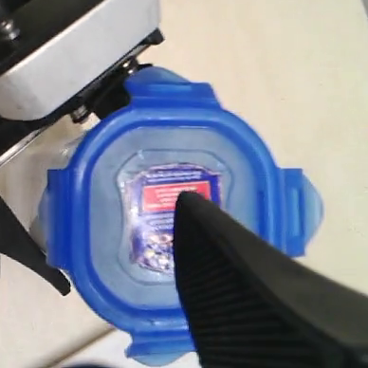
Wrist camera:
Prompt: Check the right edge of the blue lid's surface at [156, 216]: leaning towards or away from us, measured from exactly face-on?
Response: Away.

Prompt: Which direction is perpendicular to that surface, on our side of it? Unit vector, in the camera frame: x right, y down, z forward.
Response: [0.51, -0.01, -0.86]

